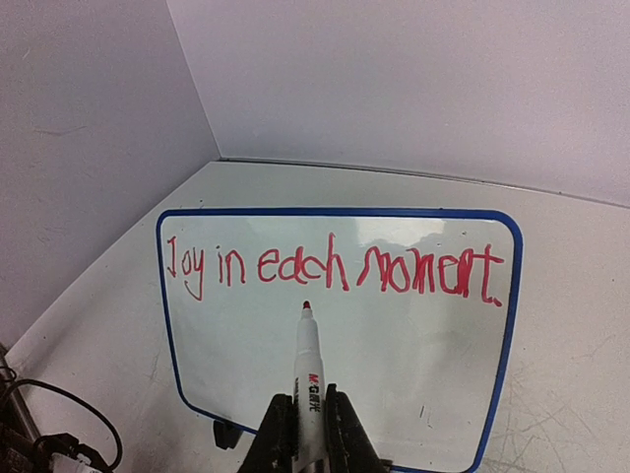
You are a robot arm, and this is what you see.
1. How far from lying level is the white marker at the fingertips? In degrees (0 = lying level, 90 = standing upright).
20°
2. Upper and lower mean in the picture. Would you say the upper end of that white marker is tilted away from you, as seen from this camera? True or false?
true
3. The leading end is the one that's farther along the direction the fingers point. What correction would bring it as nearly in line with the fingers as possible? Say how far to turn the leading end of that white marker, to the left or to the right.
turn it right by 1°
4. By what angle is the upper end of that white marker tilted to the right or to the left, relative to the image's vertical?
left by 2°
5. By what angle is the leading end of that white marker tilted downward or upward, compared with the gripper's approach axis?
down by 9°
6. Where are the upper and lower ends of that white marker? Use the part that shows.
x=307, y=301 and x=312, y=472
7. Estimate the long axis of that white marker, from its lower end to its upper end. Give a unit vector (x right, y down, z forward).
x=-0.04, y=-0.30, z=0.95
